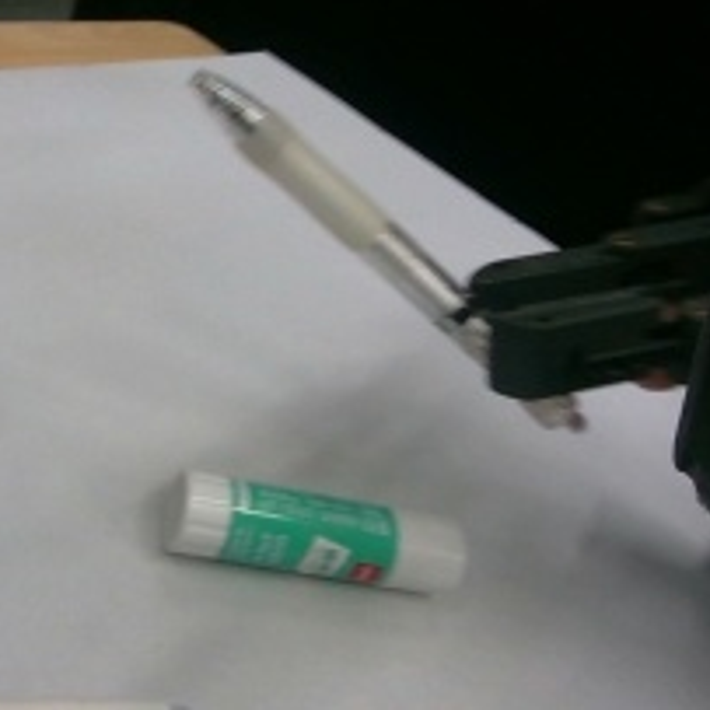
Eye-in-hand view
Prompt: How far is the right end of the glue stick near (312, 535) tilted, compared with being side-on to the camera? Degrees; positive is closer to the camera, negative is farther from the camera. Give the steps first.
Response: Ends: right (464, 563); left (169, 508)
Axis, left to right (right, down, forward): (0.89, 0.22, 0.40)
Result: -24

